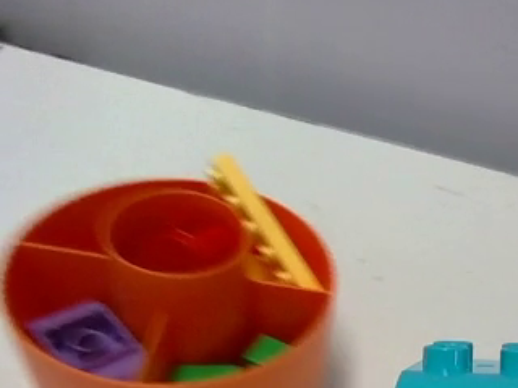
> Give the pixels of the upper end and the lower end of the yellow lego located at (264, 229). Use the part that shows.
(213, 159) and (311, 294)
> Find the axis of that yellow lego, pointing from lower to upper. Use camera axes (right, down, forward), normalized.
(-0.51, -0.76, 0.40)
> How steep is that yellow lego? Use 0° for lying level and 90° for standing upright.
21°
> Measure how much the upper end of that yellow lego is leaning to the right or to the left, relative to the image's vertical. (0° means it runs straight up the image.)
To the left by 36°
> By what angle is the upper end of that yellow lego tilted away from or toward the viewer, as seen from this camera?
Away from the viewer by 21°
